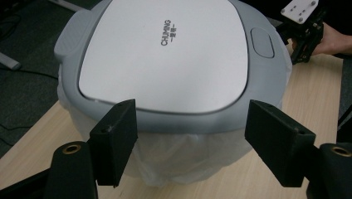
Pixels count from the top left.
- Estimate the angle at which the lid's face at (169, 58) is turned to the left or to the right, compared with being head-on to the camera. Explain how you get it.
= Normal (right, down, forward): (0.00, -0.48, -0.88)
Result: 2 degrees to the left.
